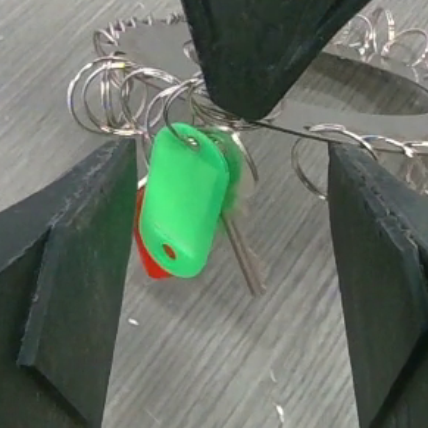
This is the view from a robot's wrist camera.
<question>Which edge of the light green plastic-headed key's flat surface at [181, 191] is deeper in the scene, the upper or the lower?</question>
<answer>The lower edge.</answer>
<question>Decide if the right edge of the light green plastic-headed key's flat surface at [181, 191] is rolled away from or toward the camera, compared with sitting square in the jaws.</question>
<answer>Toward the camera.</answer>
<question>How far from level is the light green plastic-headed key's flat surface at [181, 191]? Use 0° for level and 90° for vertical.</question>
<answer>53°.</answer>
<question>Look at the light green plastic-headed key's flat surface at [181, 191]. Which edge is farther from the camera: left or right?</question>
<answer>The left edge.</answer>
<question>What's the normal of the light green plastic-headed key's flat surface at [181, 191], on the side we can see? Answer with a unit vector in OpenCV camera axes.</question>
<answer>[-0.56, 0.32, -0.76]</answer>
